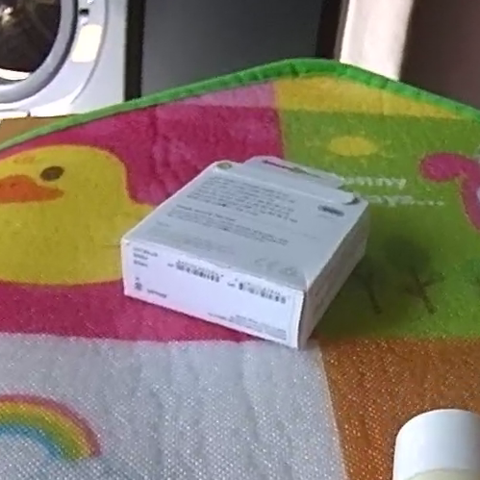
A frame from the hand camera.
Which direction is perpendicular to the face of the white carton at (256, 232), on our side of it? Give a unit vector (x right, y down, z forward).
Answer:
x=0.04, y=-0.84, z=-0.54
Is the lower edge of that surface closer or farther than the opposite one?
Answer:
Closer
